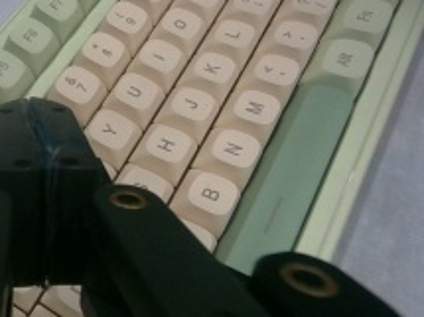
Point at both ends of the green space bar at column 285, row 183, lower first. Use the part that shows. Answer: column 242, row 272 and column 332, row 87
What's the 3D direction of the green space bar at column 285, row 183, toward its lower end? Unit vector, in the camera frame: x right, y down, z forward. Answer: (-0.38, 0.73, -0.57)
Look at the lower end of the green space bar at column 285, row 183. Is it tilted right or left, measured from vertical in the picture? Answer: Left
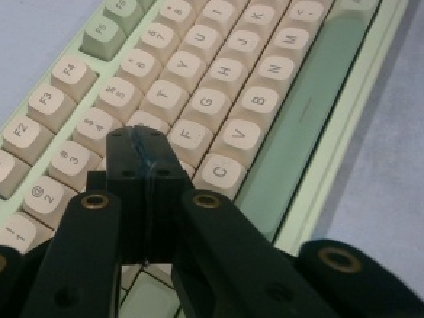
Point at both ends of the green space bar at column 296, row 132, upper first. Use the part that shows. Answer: column 353, row 11 and column 249, row 230
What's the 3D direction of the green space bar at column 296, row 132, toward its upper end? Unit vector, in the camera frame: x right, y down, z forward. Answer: (0.42, -0.79, 0.45)
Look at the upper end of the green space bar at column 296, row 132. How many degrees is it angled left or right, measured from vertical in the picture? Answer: Right by 25°
